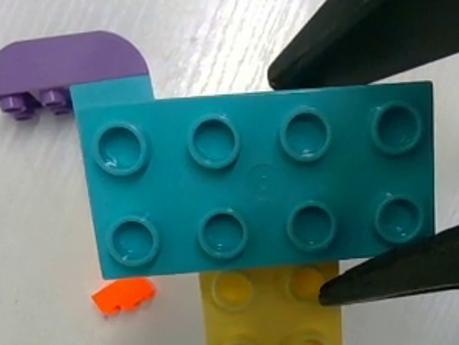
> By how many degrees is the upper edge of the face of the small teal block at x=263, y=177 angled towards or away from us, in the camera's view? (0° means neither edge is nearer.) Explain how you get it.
Normal (right, down, forward): x=-0.01, y=0.04, z=-1.00
Result: 3° towards.
